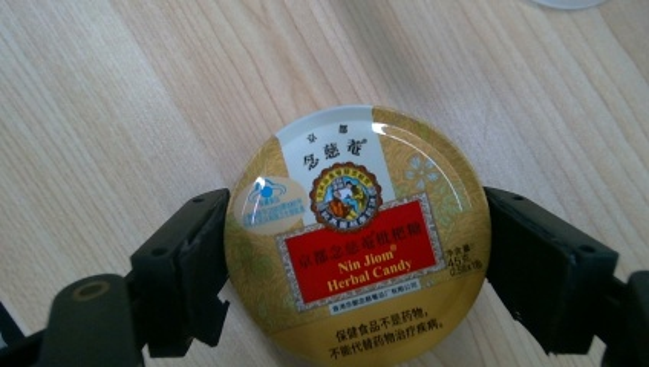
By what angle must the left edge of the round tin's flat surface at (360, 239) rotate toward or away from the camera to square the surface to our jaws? turn it 2° toward the camera
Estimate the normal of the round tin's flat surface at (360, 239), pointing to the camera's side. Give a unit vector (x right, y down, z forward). [-0.03, 0.02, -1.00]
